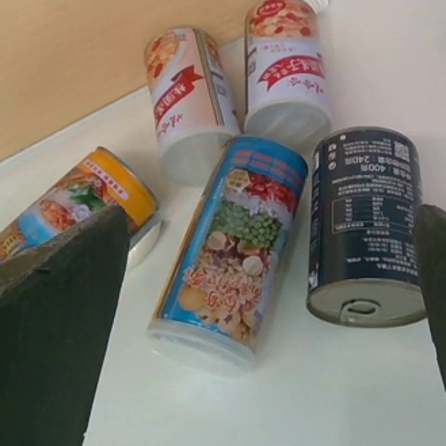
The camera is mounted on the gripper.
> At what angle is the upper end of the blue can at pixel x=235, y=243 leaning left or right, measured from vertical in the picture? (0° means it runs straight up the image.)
Right by 20 degrees
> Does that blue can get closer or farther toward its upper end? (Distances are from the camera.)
Farther
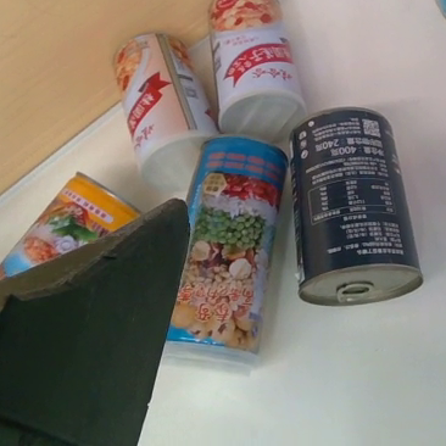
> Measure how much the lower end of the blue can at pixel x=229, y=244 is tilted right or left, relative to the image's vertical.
Left by 5 degrees
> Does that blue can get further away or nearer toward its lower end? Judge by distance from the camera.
Nearer
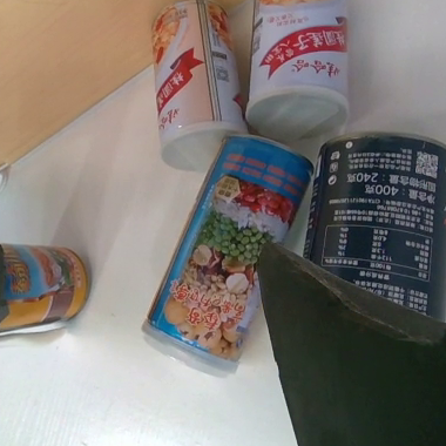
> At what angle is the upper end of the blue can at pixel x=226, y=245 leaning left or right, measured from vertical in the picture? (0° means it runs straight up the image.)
Right by 21 degrees
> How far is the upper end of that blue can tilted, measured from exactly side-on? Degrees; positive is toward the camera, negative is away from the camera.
-6
